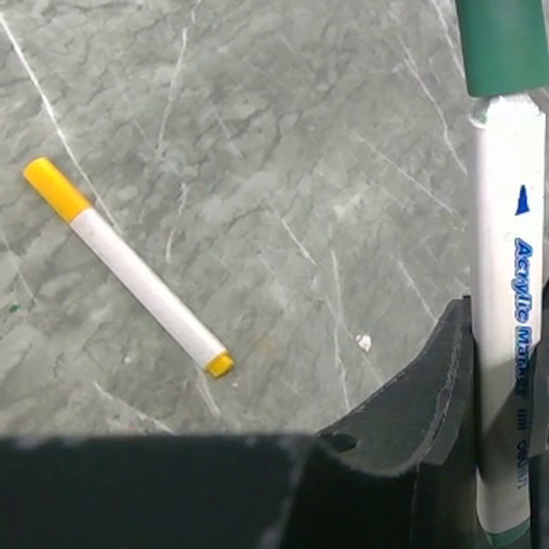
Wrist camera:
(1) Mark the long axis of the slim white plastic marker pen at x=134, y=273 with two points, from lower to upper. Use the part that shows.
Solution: x=226, y=373 and x=30, y=162
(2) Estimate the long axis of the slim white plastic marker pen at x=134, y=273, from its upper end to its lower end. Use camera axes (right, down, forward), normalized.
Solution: (0.64, 0.75, -0.17)
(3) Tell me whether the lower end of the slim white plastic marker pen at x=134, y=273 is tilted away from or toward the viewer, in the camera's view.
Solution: toward
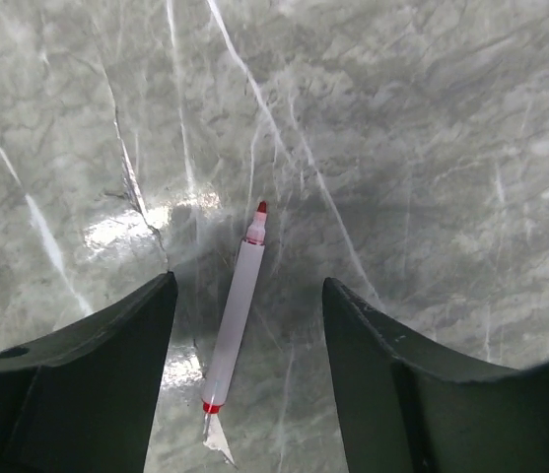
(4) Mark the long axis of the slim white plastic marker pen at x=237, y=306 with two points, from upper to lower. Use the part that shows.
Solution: x=264, y=201 and x=208, y=420
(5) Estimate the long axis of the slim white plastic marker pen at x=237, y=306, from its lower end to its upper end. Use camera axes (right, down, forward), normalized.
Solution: (0.25, -0.96, -0.09)
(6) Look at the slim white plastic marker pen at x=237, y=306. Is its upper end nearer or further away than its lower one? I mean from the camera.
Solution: nearer
